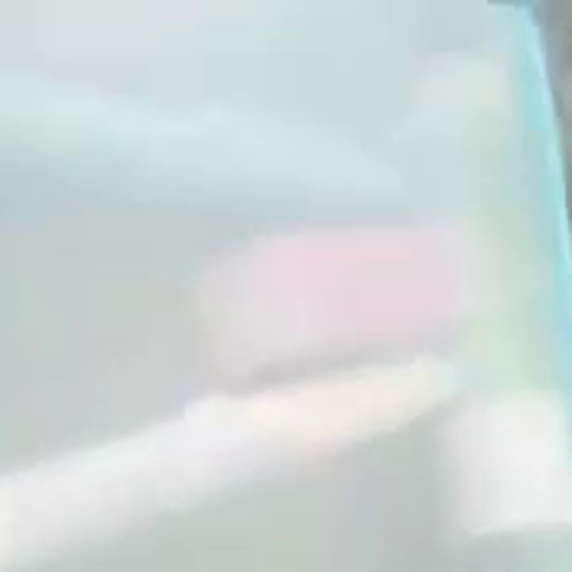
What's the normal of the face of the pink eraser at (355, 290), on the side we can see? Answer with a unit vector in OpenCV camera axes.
(0.71, -0.32, -0.63)
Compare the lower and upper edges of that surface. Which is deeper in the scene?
upper
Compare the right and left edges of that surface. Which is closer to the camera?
left
